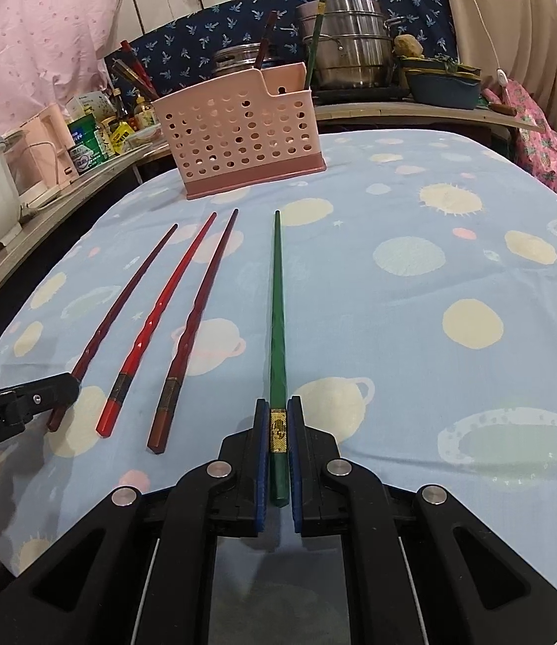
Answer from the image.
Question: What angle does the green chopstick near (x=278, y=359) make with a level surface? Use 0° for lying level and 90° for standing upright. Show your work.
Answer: Ends: upper (x=276, y=211); lower (x=279, y=506)
Axis, lower to upper (right, down, forward): [-0.01, -0.65, 0.76]
Up: [-0.22, -0.69, -0.69]
Result: 4°

